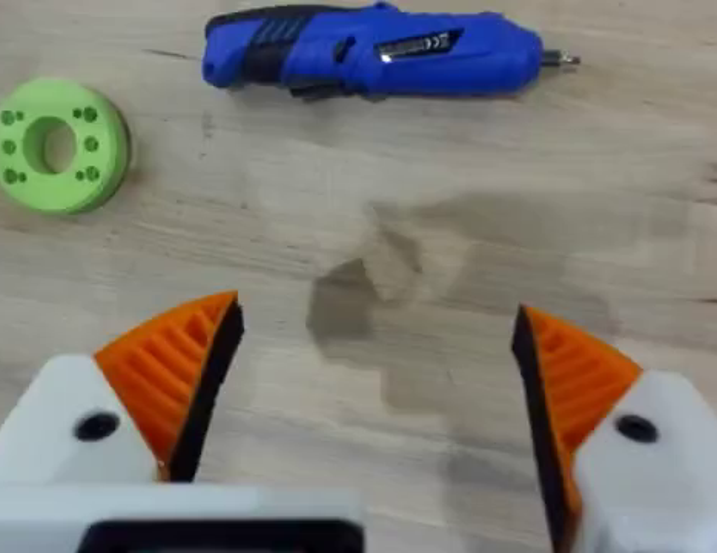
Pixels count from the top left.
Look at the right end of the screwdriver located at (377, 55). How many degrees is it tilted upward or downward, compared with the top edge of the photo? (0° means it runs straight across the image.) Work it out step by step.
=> Ends: right (558, 62); left (200, 49)
Result: Down by 2°
